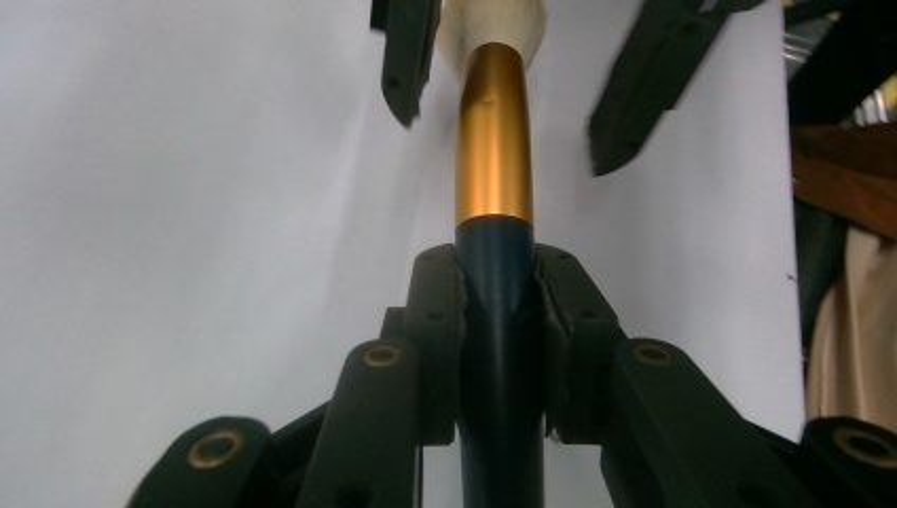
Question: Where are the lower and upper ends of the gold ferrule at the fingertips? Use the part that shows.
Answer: [495, 223] and [496, 43]

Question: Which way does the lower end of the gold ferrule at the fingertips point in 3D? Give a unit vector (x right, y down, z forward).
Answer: [-0.04, 0.95, -0.30]

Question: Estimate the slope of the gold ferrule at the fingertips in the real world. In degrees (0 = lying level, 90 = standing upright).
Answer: 2°

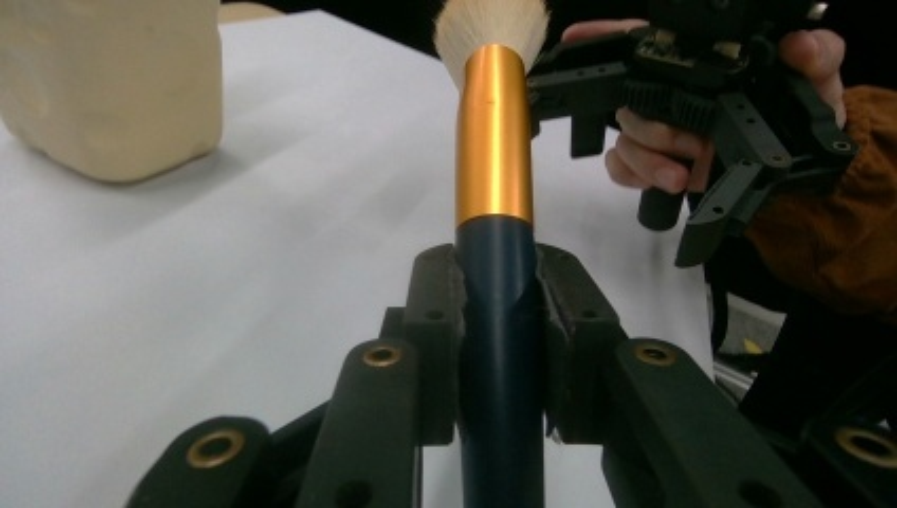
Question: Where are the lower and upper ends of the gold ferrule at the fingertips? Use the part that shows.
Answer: [493, 222] and [497, 44]

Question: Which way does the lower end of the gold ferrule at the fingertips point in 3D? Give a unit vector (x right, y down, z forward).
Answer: [-0.06, 0.91, -0.41]

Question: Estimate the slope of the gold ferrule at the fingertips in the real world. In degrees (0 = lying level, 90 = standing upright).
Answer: 27°

